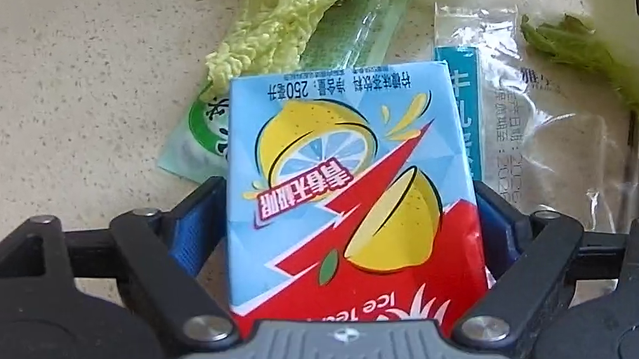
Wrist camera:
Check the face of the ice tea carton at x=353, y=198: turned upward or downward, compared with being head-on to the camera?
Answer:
up
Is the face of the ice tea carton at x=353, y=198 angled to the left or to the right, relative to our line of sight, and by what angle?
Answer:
1 degree left
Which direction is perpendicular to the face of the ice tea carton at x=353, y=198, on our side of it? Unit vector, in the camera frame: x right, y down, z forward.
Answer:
[-0.08, -0.30, -0.95]
